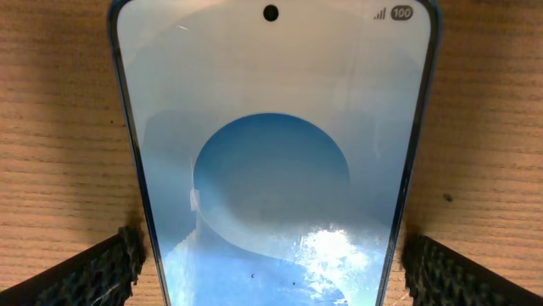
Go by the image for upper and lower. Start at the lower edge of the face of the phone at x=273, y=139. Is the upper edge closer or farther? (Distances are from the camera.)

closer

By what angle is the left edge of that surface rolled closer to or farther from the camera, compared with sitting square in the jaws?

farther by 1°

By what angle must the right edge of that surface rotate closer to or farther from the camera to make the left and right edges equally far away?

turn it farther from the camera by 1°

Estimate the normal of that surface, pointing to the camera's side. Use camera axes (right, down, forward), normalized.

(-0.03, 0.39, -0.92)

